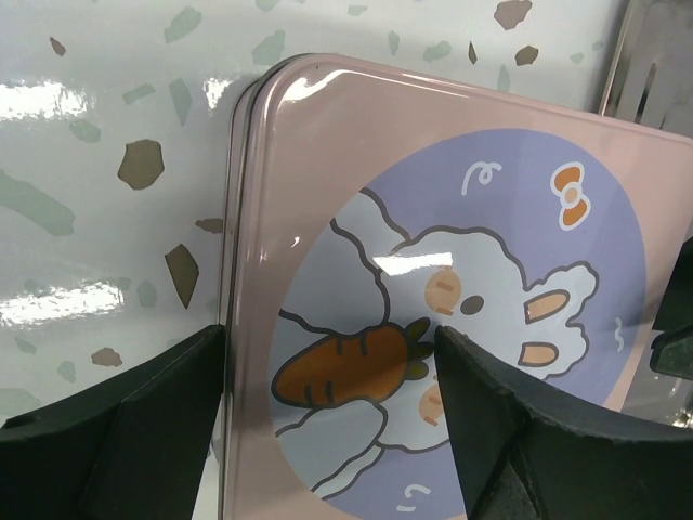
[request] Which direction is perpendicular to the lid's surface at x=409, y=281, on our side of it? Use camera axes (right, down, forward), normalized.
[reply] (0.34, 0.29, -0.89)
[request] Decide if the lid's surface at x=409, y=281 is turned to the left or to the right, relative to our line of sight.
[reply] right
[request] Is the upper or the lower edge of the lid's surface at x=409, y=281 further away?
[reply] lower
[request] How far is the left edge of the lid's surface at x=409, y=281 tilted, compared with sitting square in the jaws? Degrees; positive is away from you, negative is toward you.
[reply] -20
